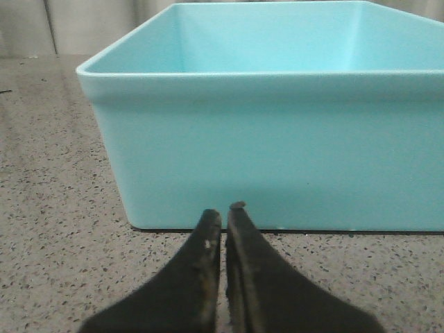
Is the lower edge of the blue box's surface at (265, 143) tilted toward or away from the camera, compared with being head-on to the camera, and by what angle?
away by 32°
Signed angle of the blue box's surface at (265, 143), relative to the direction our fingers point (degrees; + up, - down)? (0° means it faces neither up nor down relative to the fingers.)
-13
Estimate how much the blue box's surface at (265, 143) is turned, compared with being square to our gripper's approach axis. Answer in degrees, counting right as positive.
-2
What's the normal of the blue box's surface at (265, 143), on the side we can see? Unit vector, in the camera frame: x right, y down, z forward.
(-0.03, 0.58, -0.81)
